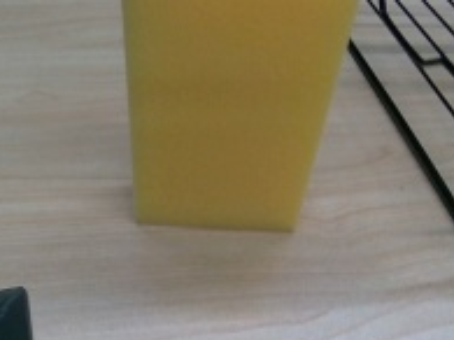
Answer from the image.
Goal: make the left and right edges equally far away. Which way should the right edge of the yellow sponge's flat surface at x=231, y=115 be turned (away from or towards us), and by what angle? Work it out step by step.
Normal (right, down, forward): [0.02, 0.64, -0.77]
Result: Turn it 2 degrees towards us.
